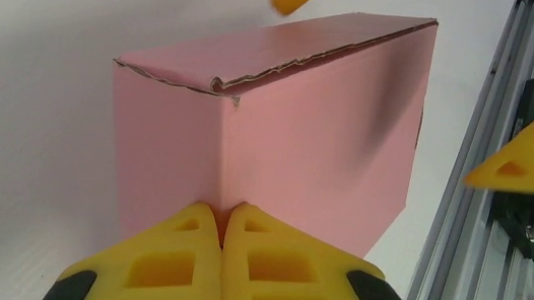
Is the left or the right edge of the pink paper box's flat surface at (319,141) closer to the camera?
The left edge
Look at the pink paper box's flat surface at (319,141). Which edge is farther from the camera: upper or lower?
The lower edge
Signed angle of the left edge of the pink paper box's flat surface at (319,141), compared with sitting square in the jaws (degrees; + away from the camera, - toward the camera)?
-45
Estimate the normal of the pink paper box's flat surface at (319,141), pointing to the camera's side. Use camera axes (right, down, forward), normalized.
x=0.79, y=0.31, z=-0.53
